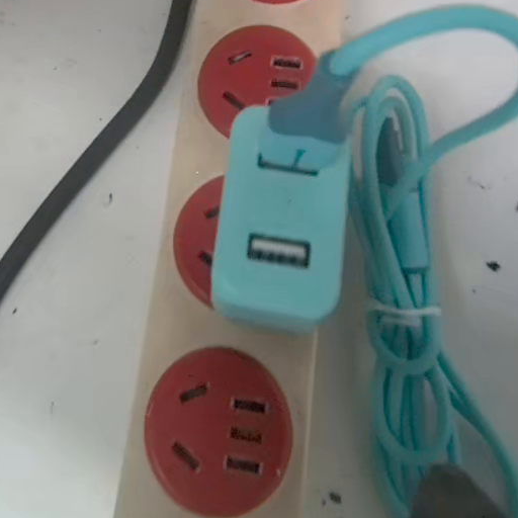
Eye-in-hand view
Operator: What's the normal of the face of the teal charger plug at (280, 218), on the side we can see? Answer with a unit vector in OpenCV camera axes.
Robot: [0.06, -0.19, -0.98]
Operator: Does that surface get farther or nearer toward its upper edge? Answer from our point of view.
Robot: farther
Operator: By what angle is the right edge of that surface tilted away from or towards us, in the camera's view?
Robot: away by 5°
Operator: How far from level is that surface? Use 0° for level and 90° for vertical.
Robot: 2°
